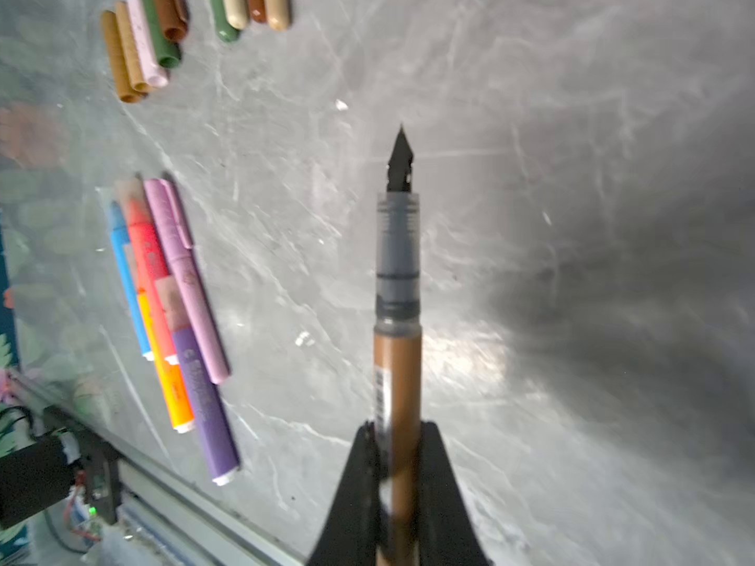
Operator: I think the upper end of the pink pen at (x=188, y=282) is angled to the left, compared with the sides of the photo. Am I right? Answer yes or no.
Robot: Yes.
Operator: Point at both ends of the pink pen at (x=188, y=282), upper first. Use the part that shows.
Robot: (x=155, y=178) and (x=221, y=382)
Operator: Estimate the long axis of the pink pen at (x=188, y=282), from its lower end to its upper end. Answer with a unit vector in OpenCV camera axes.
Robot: (-0.38, -0.92, 0.02)
